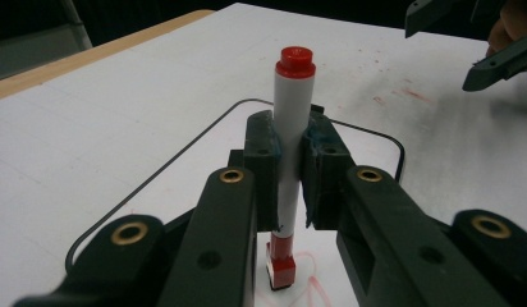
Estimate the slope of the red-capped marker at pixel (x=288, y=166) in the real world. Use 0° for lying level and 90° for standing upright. 75°
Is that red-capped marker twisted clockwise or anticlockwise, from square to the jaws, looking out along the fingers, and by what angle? clockwise by 2°
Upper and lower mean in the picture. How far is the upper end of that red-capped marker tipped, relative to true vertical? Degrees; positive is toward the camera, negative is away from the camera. -15
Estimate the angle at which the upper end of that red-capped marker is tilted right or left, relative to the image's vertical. right by 4°
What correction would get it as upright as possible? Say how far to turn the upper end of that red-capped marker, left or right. 0°
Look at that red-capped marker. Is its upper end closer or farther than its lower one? closer
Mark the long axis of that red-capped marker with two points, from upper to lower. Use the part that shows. (x=297, y=46) and (x=279, y=290)
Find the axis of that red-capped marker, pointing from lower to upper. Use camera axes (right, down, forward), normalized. (0.02, -0.89, -0.45)
